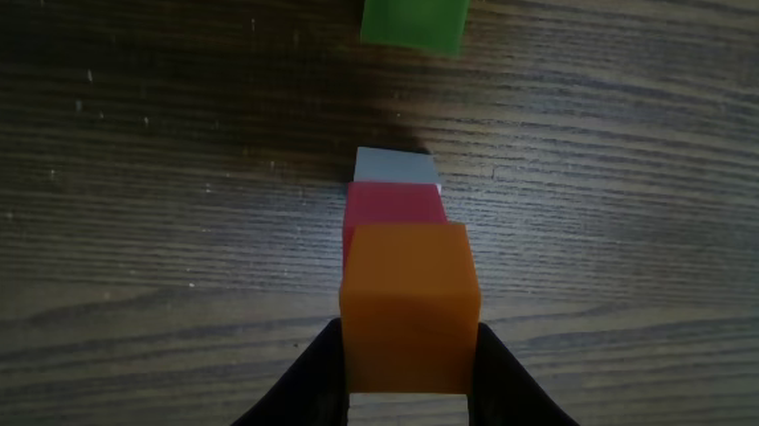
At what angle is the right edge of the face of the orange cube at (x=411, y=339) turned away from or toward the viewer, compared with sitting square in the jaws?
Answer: 4° away
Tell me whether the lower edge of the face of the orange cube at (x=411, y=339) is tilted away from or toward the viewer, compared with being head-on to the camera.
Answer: Away
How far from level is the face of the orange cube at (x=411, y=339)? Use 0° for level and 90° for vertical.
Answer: 5°
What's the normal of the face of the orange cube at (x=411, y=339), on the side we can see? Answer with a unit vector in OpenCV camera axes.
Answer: x=-0.05, y=0.38, z=-0.92
